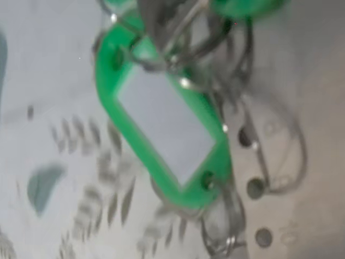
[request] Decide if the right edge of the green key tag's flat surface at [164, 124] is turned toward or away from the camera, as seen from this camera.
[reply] Toward.
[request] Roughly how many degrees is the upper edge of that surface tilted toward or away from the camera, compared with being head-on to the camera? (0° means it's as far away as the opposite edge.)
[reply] 10° away.
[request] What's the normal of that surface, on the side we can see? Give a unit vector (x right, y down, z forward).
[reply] x=-0.64, y=-0.13, z=-0.76
